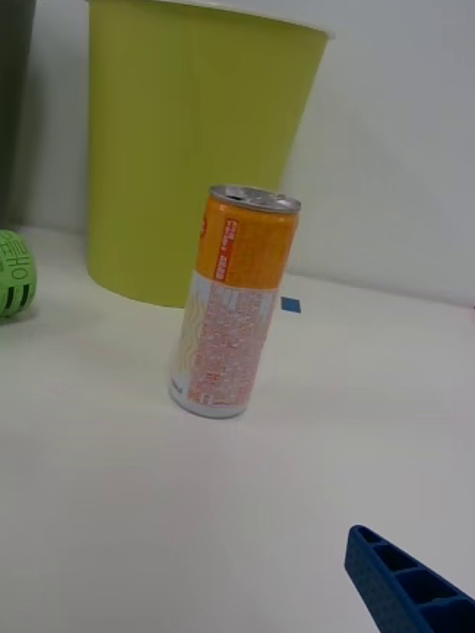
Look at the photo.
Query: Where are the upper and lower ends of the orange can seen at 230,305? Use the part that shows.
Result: 259,189 and 202,415
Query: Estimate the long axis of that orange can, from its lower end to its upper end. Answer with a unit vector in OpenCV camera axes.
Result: [0.23, -0.90, -0.38]
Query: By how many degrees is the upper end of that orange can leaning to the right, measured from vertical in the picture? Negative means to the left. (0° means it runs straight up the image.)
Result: 14
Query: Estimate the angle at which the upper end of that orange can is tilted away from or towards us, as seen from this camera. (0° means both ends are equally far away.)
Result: 22 deg towards.
